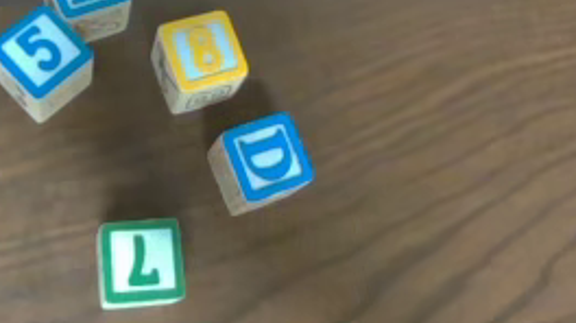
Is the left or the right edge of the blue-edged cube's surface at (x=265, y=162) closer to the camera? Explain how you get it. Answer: Normal (right, down, forward): x=0.28, y=-0.25, z=-0.92
Result: Left.
